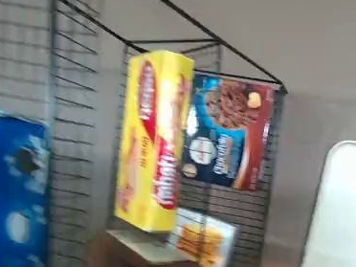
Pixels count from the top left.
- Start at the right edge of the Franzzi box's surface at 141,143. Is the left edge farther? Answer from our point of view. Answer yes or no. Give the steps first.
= Normal (right, down, forward): [-0.85, -0.14, -0.51]
Result: yes
